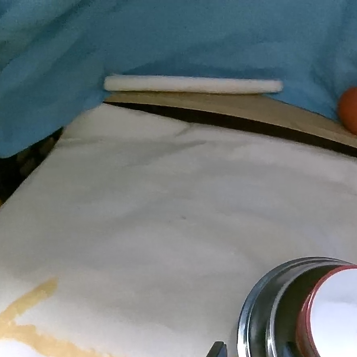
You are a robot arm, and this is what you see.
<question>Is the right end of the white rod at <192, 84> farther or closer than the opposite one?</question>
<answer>Farther.</answer>
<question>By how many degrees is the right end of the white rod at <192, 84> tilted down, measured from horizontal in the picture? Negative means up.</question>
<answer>1</answer>
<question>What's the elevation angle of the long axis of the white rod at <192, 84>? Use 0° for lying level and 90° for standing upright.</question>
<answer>1 degree.</answer>
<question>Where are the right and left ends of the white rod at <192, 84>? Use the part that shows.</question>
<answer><281, 91> and <103, 87></answer>
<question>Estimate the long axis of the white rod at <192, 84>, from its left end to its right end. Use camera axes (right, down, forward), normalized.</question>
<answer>x=0.98, y=-0.05, z=0.17</answer>
